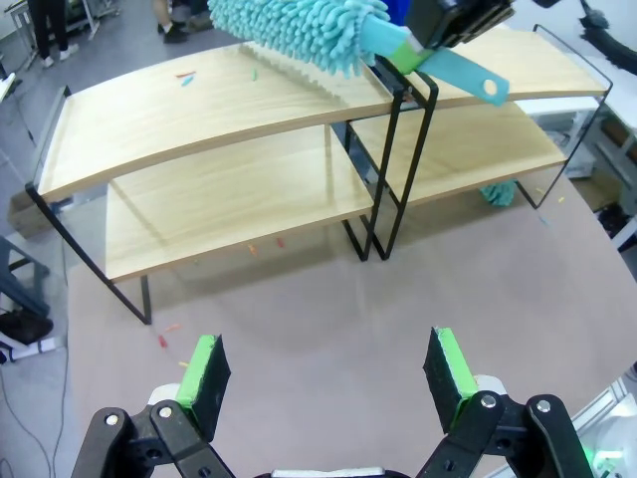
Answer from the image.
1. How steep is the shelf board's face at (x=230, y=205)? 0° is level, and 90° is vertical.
0 degrees
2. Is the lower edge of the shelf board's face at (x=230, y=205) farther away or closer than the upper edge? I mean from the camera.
closer
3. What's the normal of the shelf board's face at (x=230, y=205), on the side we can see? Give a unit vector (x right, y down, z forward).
(0.01, -0.54, -0.84)
